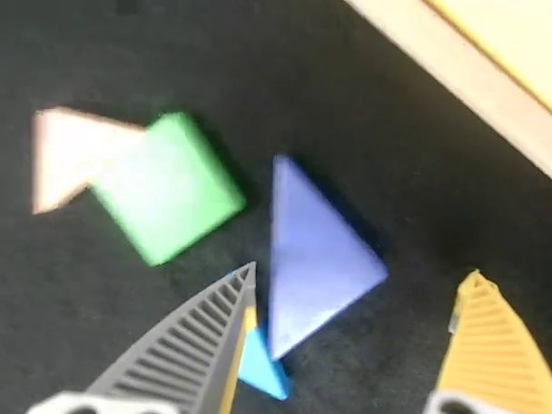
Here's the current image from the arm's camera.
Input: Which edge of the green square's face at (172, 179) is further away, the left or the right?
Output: left
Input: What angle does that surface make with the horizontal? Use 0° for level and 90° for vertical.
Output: 4 degrees
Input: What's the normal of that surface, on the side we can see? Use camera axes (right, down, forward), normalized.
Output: (-0.19, 0.16, -0.97)
